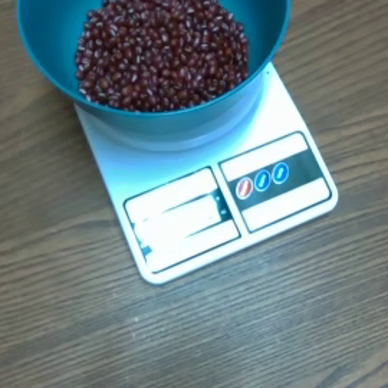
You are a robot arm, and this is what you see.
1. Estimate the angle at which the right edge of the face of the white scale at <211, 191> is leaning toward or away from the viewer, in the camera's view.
away from the viewer by 5°
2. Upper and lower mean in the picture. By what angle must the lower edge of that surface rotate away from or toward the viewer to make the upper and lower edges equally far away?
turn it away from the viewer by 12°
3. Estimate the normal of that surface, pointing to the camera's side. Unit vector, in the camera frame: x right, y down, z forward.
(0.04, -0.21, -0.98)
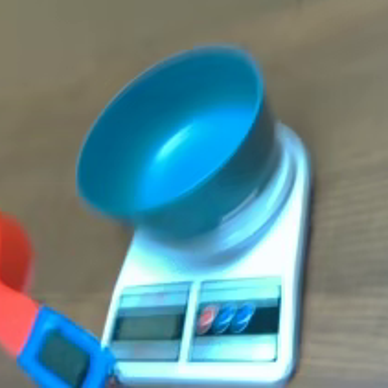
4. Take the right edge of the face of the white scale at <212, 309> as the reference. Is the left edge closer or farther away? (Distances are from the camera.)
farther away
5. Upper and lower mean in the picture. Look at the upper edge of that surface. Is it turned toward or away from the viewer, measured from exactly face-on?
away from the viewer
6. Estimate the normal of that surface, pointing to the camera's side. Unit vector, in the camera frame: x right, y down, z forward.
(-0.51, -0.50, -0.71)
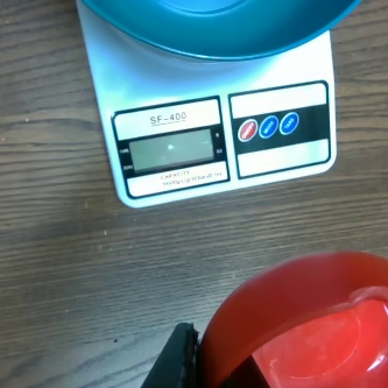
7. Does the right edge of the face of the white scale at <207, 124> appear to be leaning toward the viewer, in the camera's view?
nope
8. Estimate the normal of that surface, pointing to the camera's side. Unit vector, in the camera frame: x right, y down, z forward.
(0.16, 0.24, -0.96)
